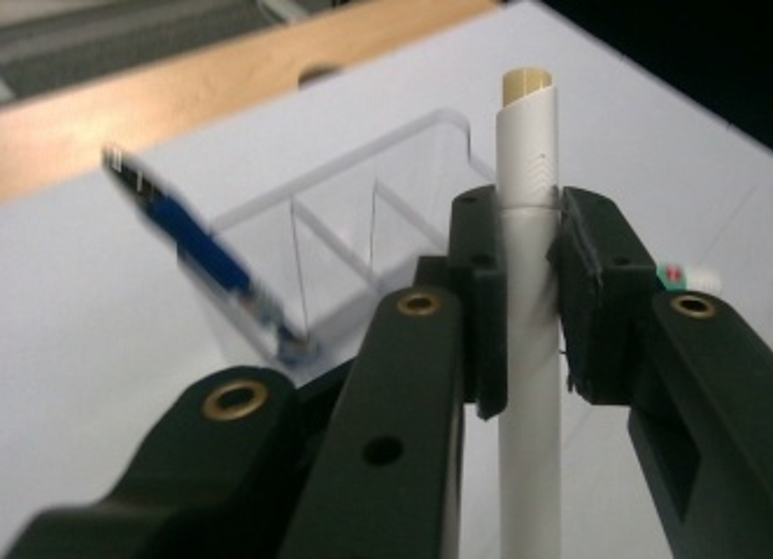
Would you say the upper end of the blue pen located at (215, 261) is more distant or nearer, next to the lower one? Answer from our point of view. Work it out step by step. Ends: upper (103, 149); lower (308, 355)
Axis, lower to upper (right, down, forward): x=-0.42, y=-0.64, z=-0.64
Result: Nearer.
